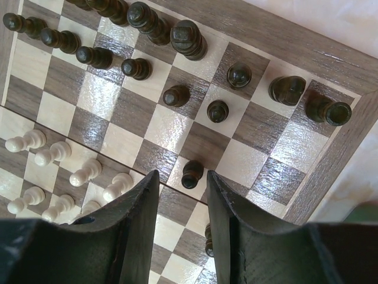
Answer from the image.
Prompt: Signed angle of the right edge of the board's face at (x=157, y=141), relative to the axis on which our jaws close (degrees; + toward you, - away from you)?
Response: 10

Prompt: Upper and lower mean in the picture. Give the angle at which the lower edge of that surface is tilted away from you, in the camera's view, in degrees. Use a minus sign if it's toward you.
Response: 14

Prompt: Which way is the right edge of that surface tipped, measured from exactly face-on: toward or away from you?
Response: toward me

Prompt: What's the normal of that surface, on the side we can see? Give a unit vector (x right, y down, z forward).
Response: x=-0.16, y=0.24, z=-0.96

